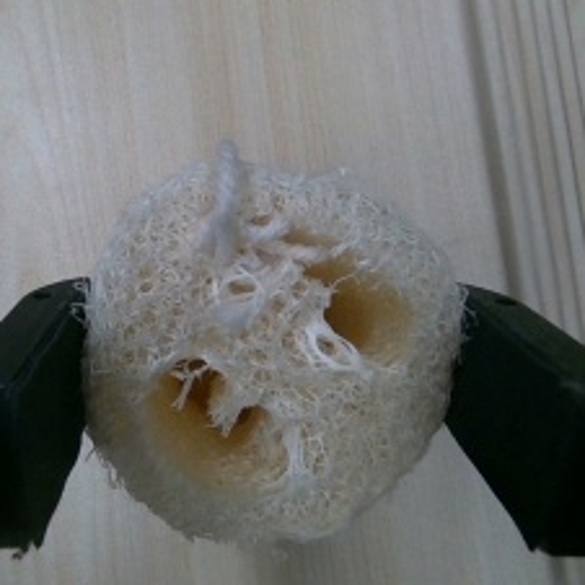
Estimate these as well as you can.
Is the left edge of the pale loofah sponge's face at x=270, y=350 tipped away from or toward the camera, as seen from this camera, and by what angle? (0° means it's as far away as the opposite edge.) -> Toward the camera by 7 degrees
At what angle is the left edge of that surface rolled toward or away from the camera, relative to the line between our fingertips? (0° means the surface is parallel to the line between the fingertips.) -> Toward the camera by 1 degree
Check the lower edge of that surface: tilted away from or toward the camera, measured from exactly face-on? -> Away from the camera
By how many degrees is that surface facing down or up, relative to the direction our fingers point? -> Up by 9 degrees
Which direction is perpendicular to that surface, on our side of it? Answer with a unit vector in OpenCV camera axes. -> x=0.16, y=0.19, z=-0.97
